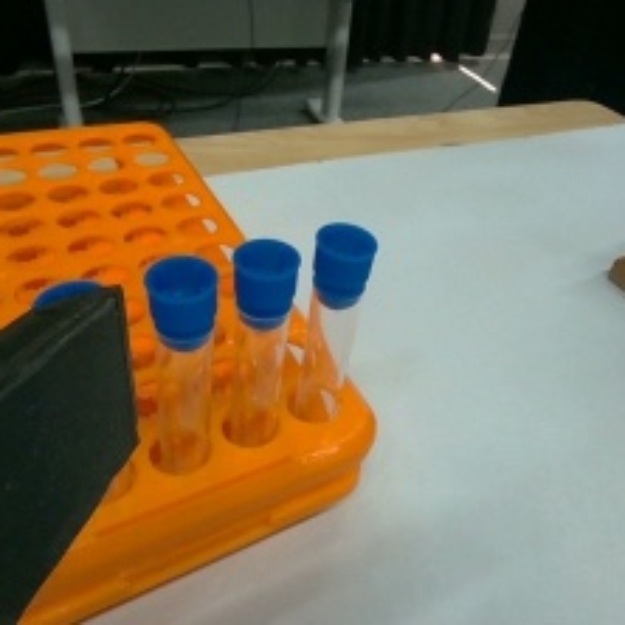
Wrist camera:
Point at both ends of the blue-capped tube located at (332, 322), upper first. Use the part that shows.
(351, 224) and (313, 422)

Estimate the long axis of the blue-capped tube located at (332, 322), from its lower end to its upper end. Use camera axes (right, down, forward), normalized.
[0.11, -0.69, -0.71]

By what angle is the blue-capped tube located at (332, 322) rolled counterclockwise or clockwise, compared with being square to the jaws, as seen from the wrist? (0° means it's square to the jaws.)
clockwise by 11°

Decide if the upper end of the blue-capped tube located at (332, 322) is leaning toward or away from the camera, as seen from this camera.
toward

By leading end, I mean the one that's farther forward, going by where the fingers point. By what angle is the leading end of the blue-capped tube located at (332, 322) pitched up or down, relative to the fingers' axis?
down by 65°

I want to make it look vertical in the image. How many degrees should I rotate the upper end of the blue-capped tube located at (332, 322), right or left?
turn it left by 11°

